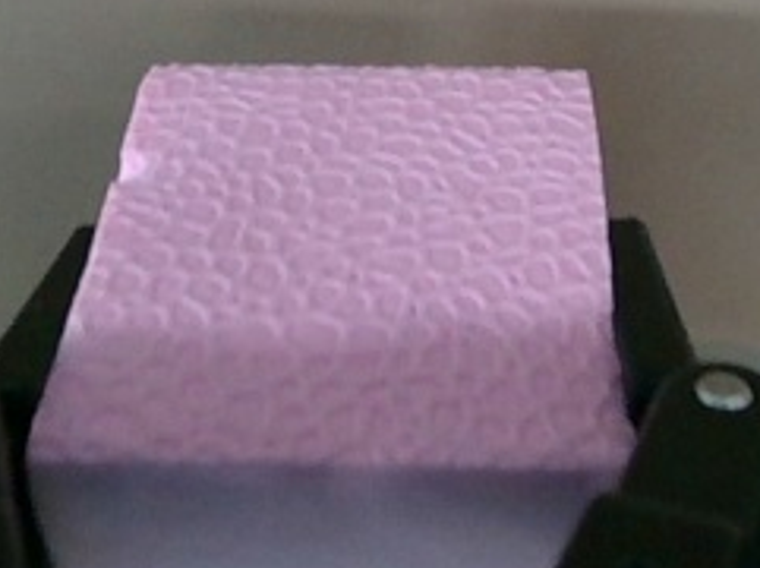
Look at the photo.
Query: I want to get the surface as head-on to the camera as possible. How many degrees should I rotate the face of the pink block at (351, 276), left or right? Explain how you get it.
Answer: Normal (right, down, forward): x=0.00, y=-0.67, z=-0.74
Result: turn it 1 degree right
